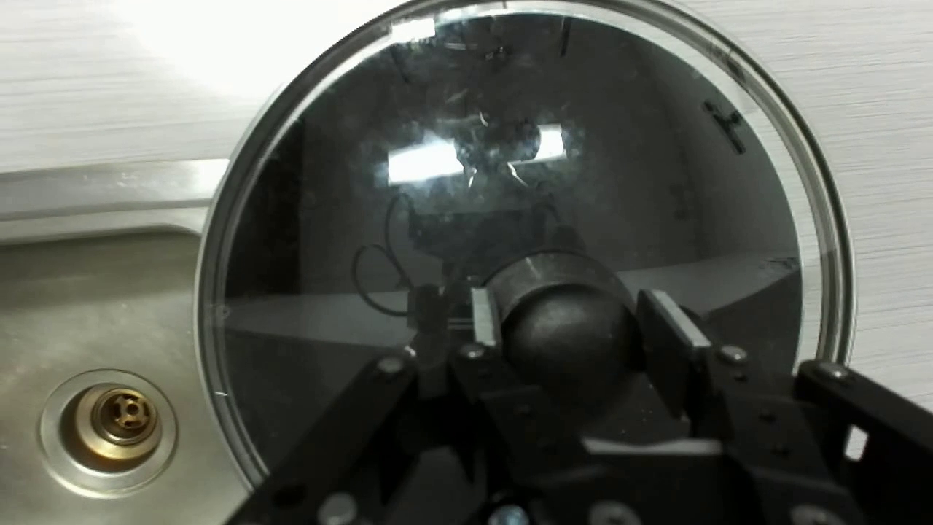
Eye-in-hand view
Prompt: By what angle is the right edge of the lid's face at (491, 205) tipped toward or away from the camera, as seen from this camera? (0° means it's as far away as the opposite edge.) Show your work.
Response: Normal (right, down, forward): (0.06, 0.09, -0.99)
Result: away by 6 degrees

